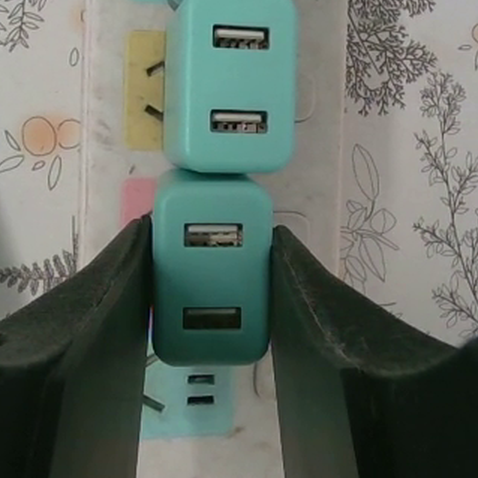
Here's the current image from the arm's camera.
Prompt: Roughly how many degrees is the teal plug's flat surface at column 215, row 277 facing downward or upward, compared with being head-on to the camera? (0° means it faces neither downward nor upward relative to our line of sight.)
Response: Down by 12 degrees.

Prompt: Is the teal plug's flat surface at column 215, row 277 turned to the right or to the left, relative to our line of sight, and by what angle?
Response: Right by 7 degrees.

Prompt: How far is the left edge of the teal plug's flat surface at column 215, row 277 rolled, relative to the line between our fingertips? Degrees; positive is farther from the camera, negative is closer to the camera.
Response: -7

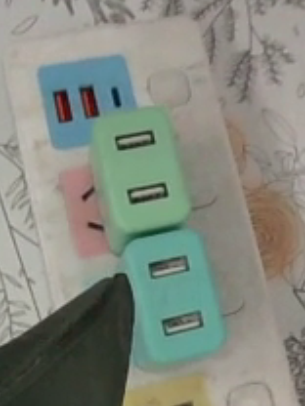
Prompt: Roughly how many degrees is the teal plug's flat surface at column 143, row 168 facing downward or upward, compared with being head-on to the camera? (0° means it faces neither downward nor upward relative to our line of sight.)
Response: Up by 17 degrees.

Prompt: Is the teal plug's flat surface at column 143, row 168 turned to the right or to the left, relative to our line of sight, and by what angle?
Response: Right by 3 degrees.

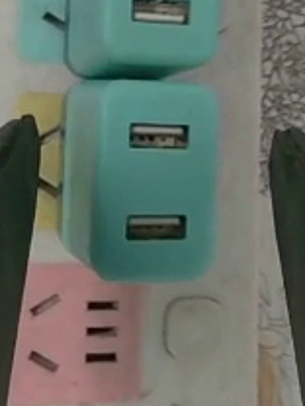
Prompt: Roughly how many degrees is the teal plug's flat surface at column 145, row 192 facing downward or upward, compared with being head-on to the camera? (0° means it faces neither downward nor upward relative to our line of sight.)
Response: Down by 6 degrees.

